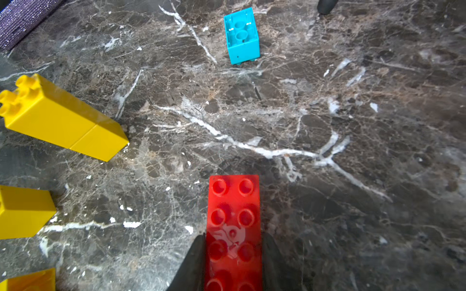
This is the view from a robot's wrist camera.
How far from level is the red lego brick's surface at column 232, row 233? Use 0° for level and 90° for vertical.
9 deg
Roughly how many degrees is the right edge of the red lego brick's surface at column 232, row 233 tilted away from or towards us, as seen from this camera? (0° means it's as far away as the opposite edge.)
Towards by 3 deg
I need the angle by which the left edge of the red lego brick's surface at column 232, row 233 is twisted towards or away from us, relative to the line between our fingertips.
Away by 4 deg
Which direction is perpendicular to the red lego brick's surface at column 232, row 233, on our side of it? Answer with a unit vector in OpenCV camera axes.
x=-0.06, y=-0.40, z=-0.92
